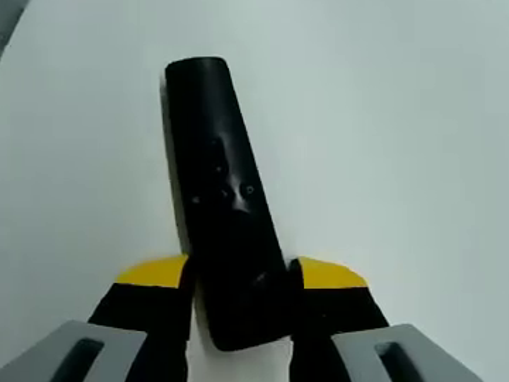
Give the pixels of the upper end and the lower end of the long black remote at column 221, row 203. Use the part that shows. column 191, row 58 and column 258, row 345
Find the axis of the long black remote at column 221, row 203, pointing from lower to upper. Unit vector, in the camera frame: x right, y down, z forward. x=-0.26, y=-0.92, z=0.30
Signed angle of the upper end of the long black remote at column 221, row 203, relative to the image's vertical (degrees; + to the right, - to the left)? -13
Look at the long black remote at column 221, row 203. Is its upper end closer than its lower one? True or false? false
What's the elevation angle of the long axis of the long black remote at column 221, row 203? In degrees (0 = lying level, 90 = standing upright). 1°
